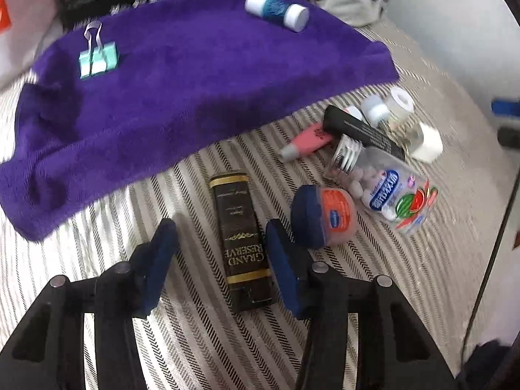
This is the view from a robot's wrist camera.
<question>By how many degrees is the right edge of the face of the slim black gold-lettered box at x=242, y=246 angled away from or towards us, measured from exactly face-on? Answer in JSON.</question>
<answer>{"direction": "away", "degrees": 3}</answer>
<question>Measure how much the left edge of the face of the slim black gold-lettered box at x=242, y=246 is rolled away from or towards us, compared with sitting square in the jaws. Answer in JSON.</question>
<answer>{"direction": "away", "degrees": 3}</answer>
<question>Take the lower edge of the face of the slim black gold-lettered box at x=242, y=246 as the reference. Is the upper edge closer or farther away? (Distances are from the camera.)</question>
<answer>Farther away.</answer>
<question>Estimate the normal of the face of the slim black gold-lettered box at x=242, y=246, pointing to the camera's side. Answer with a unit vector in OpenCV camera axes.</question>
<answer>[0.11, -0.40, -0.91]</answer>
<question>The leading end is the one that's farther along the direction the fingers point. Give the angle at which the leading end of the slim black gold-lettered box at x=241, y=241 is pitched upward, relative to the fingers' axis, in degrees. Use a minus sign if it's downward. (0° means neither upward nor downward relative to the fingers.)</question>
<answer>43</answer>
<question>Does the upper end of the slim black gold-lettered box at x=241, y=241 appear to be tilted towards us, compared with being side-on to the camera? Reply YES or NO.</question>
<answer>NO</answer>
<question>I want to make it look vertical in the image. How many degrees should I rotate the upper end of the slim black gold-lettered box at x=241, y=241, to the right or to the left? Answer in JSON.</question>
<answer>{"turn": "right", "degrees": 12}</answer>
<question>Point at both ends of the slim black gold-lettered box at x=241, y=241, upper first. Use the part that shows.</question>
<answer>x=227, y=172 and x=255, y=309</answer>
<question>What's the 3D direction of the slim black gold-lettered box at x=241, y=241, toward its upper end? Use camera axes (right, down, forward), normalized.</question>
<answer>[-0.24, -0.90, 0.37]</answer>
